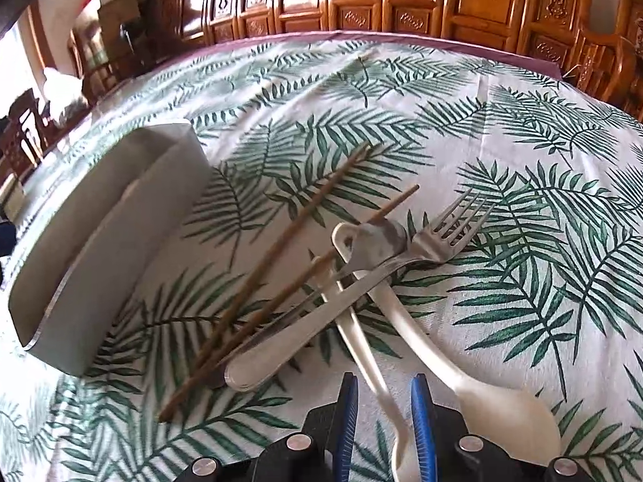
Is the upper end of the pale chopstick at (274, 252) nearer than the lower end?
no
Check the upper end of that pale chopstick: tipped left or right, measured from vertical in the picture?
right
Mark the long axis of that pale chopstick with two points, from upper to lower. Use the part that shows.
(367, 143) and (195, 370)
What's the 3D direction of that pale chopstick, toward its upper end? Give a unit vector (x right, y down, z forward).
(0.53, -0.72, 0.45)
